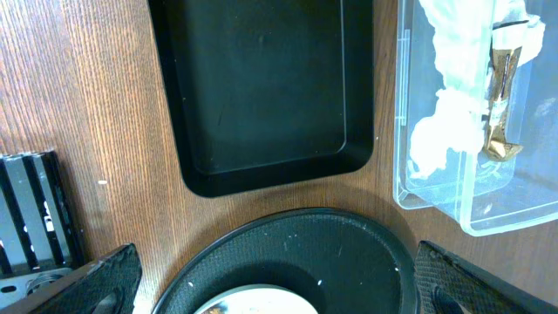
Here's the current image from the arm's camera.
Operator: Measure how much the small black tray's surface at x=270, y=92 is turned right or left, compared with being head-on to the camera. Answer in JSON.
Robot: {"direction": "right", "degrees": 14}
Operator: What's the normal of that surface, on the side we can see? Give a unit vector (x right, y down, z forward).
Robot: (0.26, 0.24, -0.94)
